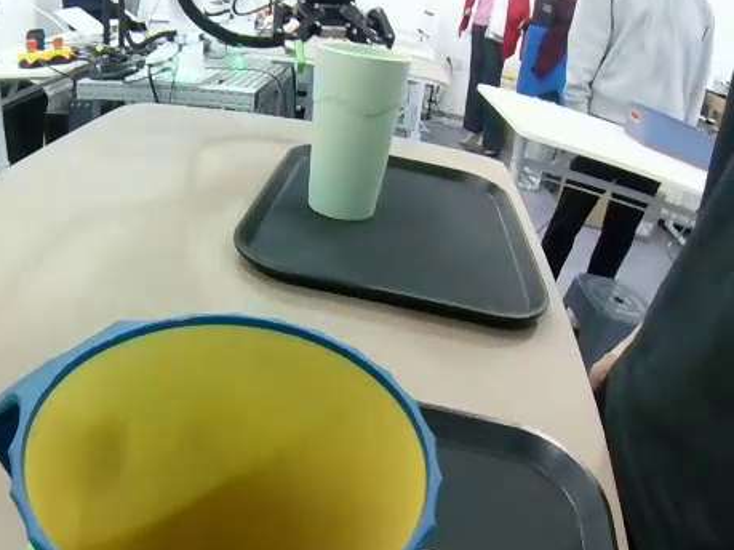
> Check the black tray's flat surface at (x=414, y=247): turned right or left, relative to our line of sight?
right
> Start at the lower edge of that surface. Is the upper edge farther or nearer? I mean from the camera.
farther
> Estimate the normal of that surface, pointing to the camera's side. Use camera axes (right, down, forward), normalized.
x=0.17, y=-0.86, z=-0.47
